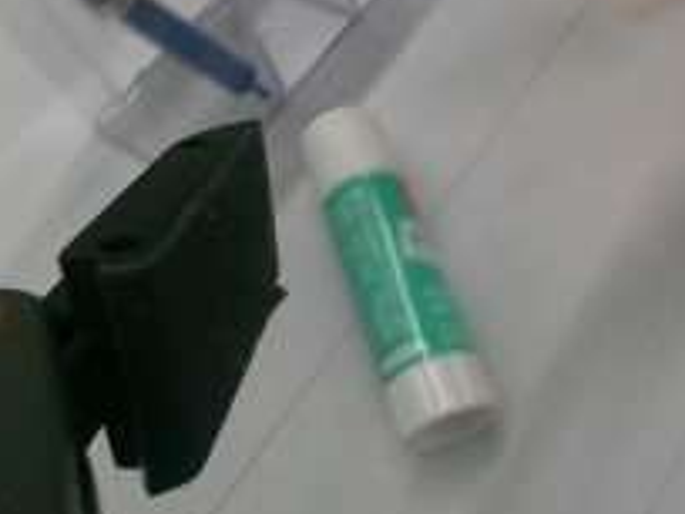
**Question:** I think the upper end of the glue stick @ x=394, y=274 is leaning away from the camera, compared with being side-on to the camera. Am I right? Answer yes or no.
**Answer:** yes

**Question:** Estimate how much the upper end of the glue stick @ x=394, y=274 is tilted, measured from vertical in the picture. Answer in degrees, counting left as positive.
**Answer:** 21

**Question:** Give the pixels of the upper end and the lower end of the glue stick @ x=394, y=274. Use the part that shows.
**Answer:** x=333, y=110 and x=456, y=438

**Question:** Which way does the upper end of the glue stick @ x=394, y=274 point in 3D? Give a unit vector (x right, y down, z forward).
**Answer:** x=-0.27, y=-0.81, z=0.51

